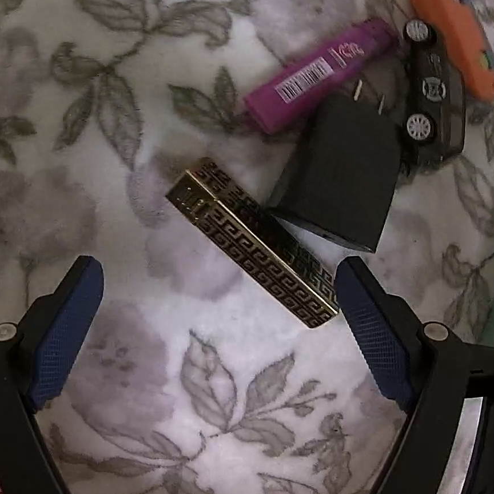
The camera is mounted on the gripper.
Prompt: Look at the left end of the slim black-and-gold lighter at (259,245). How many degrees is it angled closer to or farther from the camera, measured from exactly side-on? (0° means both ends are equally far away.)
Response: 13° closer

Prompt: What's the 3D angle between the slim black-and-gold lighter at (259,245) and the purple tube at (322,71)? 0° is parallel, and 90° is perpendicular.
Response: 80°

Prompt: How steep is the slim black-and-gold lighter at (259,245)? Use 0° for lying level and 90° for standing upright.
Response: 0°

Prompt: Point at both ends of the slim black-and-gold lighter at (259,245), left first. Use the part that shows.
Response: (183,174) and (336,314)

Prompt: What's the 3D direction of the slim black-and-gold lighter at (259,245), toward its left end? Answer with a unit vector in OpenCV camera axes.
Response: x=-0.72, y=-0.67, z=-0.18

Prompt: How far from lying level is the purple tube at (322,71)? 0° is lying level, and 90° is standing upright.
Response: 1°

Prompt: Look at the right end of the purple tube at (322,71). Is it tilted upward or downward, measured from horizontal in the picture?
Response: up

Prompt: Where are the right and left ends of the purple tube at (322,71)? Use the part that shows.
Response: (389,23) and (254,121)

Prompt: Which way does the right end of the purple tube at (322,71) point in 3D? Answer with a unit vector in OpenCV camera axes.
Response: x=0.80, y=-0.60, z=-0.01

